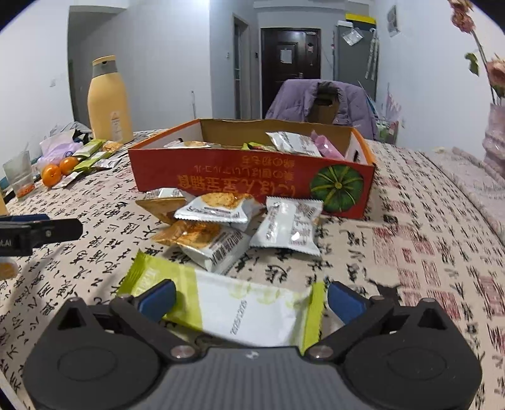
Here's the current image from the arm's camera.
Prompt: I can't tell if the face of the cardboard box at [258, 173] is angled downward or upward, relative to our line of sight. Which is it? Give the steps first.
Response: Normal (right, down, forward): [-0.28, 0.53, -0.80]
Result: downward

